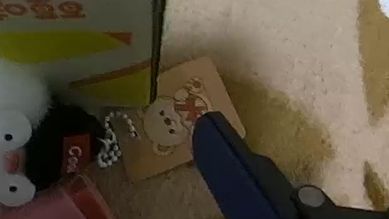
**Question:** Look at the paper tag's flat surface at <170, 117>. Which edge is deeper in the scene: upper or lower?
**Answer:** the upper edge

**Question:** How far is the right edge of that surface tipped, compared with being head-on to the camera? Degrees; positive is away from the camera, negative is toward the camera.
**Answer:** 3

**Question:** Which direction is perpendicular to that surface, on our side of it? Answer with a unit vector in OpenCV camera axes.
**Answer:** (0.11, -0.32, -0.94)

